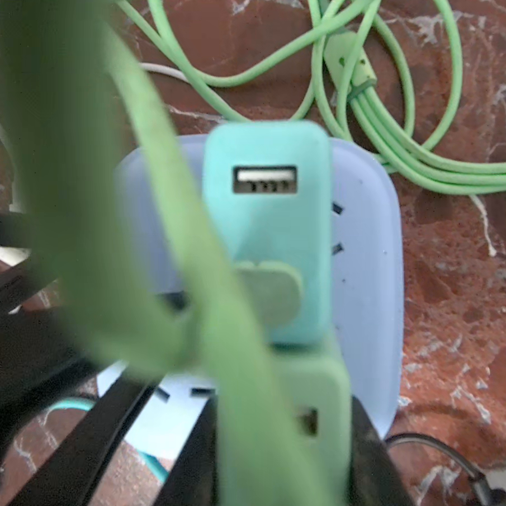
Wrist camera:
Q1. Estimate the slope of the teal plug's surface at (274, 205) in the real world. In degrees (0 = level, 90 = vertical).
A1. 4 degrees

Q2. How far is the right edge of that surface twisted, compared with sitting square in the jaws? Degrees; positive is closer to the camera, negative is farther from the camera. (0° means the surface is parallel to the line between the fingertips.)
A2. 4

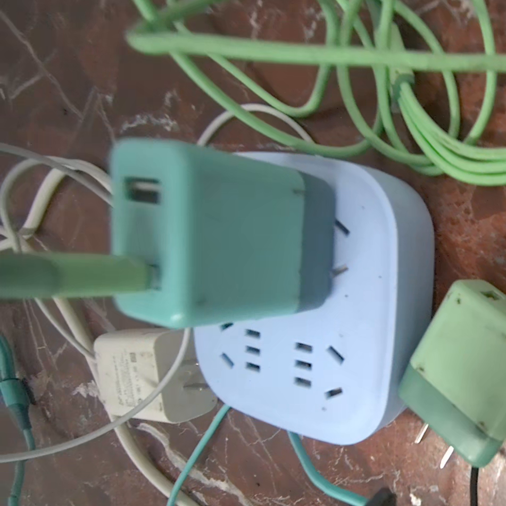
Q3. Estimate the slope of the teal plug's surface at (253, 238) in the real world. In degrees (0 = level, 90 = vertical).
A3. 84 degrees

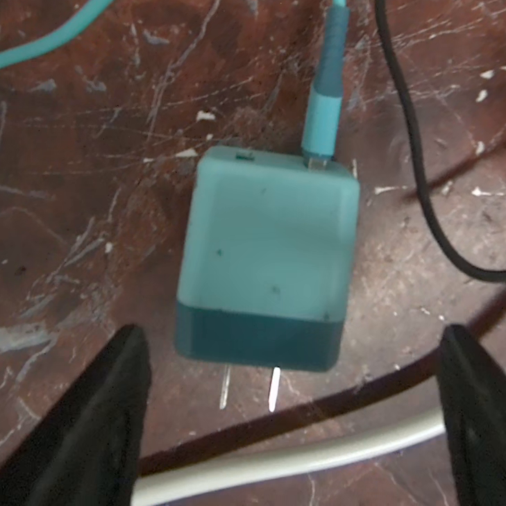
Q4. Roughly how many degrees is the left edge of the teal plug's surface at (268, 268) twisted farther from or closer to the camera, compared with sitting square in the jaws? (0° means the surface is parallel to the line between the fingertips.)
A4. Closer by 4 degrees

